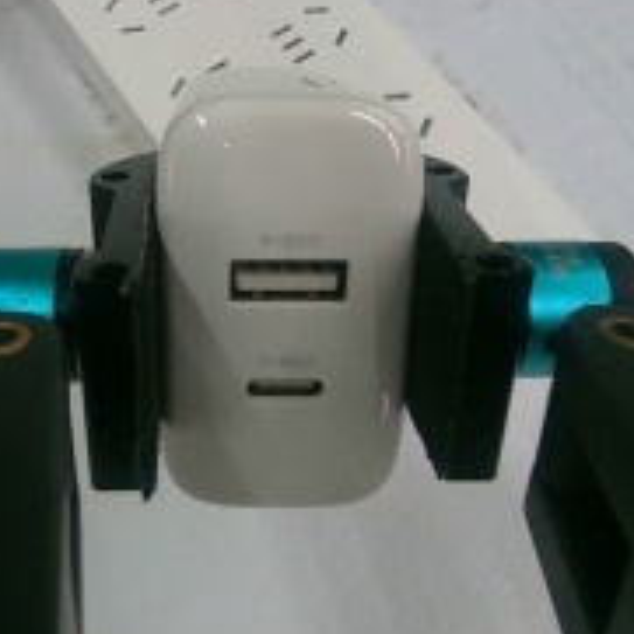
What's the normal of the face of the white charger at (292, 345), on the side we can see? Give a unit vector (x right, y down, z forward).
[0.11, 0.34, -0.93]

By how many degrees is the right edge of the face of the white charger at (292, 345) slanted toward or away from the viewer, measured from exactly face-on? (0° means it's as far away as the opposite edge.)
away by 5 degrees

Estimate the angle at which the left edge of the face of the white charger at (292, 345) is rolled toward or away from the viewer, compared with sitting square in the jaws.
away by 2 degrees

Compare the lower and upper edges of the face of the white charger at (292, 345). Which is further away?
lower

